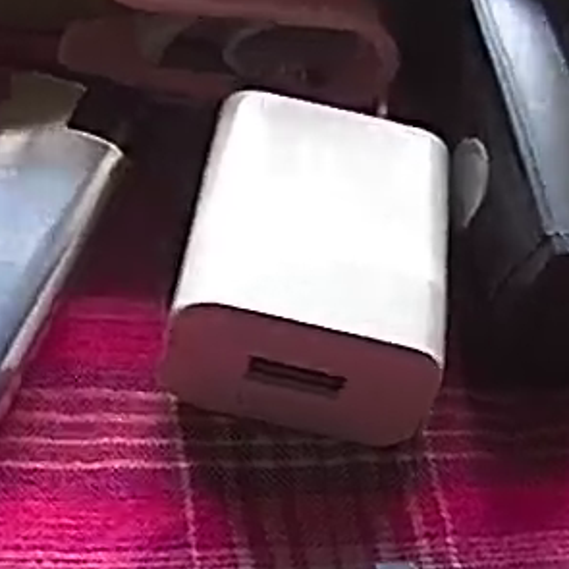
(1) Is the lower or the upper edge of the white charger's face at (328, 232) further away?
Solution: The upper edge
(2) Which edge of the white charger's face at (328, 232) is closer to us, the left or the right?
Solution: The left edge
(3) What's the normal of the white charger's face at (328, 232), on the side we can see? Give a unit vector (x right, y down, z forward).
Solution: [0.19, -0.65, -0.74]
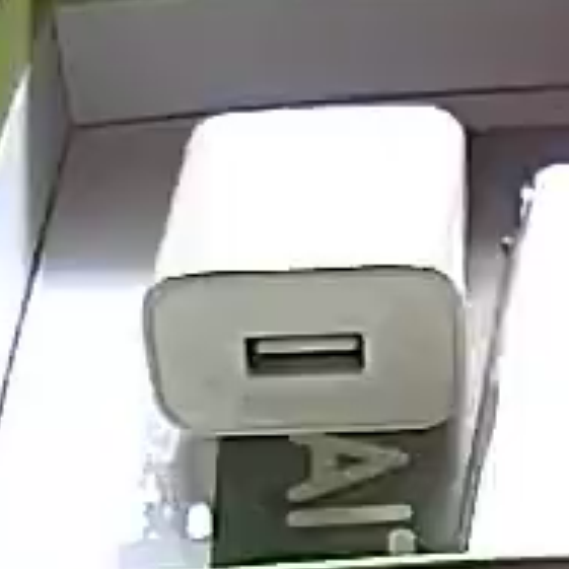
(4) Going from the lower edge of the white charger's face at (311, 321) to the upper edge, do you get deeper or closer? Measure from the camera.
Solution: Closer
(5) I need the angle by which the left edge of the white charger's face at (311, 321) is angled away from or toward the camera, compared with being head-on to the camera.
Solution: Away from the camera by 7°
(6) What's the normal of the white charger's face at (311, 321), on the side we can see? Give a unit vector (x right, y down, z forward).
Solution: [-0.13, 0.46, -0.88]
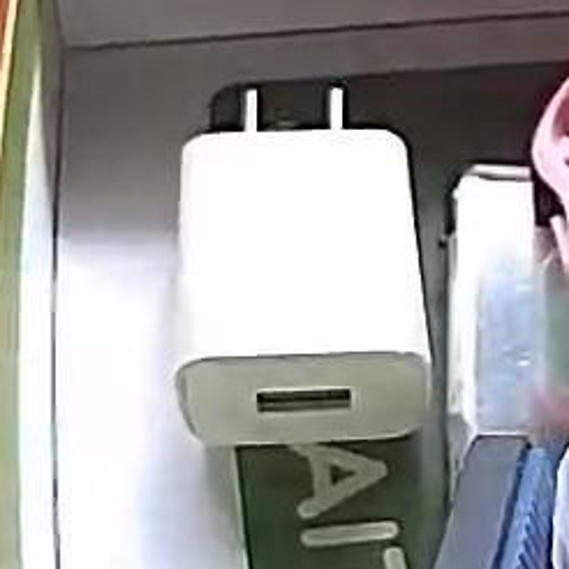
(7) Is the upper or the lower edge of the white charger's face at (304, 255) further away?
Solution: The upper edge
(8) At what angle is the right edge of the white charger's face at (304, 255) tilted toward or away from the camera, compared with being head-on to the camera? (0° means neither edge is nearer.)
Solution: Toward the camera by 2°
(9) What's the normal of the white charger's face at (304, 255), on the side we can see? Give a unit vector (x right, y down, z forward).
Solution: [-0.03, -0.62, -0.78]
